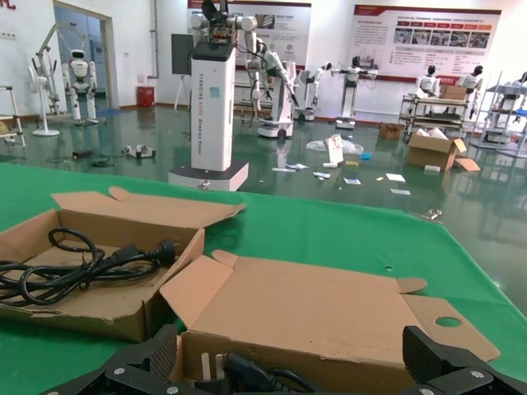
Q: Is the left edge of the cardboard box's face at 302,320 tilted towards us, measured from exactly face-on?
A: yes
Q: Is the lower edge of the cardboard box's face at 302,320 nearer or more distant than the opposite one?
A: nearer
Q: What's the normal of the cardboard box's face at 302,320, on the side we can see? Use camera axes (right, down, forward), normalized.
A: (0.09, -0.99, -0.13)
